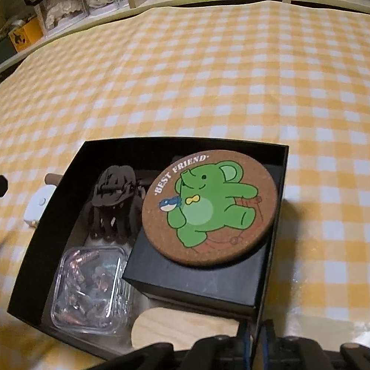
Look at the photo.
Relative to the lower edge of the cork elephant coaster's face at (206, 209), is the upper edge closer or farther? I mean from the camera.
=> Farther
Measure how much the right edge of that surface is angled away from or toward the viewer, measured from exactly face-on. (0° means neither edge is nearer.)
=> 14 degrees toward
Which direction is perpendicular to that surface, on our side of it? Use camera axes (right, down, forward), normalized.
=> [-0.27, -0.62, -0.74]
